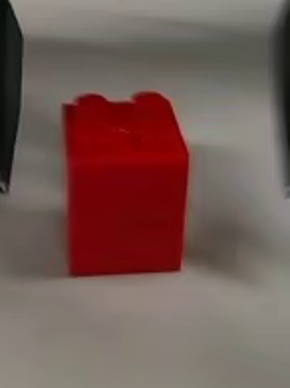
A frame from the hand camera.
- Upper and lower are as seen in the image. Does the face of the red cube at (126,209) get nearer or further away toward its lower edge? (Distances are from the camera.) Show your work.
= Normal (right, down, forward): x=0.13, y=0.56, z=-0.82
Result: further away
